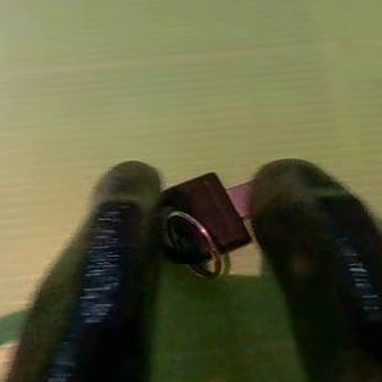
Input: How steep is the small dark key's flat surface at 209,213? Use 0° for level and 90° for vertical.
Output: 11°
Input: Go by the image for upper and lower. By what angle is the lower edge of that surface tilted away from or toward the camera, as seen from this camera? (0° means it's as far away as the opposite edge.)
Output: Toward the camera by 35°
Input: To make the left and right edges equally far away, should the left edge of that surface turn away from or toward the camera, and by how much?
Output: Turn it away from the camera by 5°
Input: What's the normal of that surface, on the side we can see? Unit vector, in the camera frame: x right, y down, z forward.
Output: (0.04, -0.61, -0.79)
